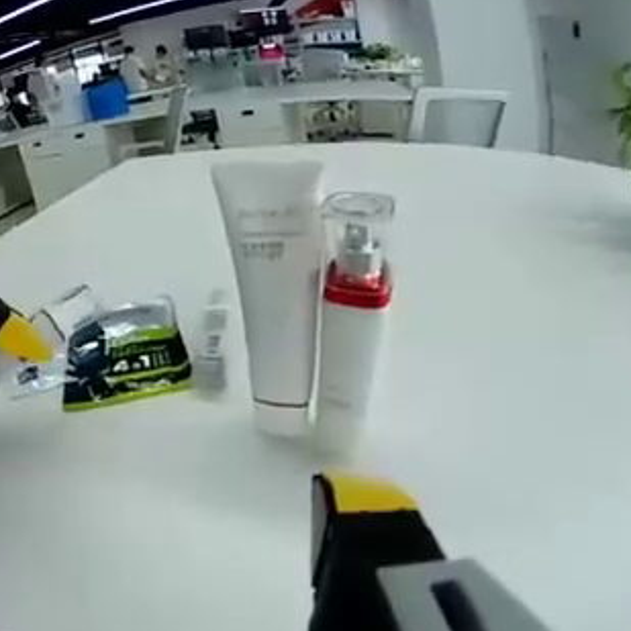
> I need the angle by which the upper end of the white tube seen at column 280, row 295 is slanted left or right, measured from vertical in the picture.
left by 3°
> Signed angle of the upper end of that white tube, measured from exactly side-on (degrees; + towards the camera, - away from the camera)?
30
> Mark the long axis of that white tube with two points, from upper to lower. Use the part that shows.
column 265, row 155 and column 281, row 436
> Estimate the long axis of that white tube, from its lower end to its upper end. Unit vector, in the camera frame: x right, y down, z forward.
(0.00, -0.87, -0.49)
